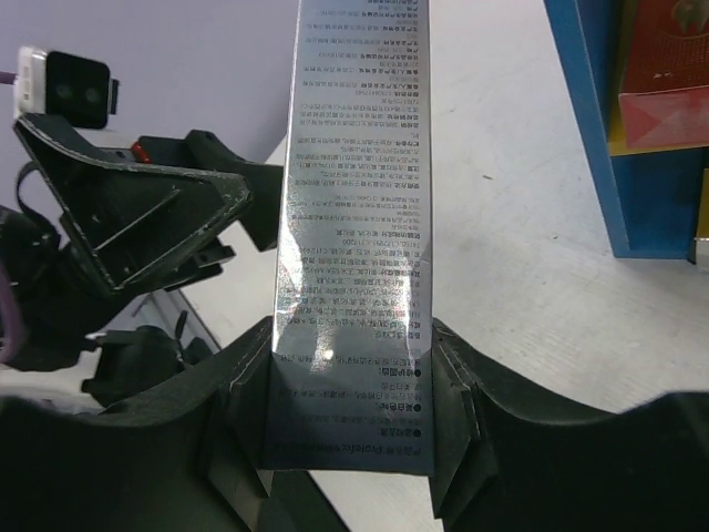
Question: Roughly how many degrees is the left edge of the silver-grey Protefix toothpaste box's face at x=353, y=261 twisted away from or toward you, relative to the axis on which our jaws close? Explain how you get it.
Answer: Normal (right, down, forward): [0.01, -0.26, -0.97]
Line between the fingertips: [1.00, 0.00, 0.01]
Result: 0°

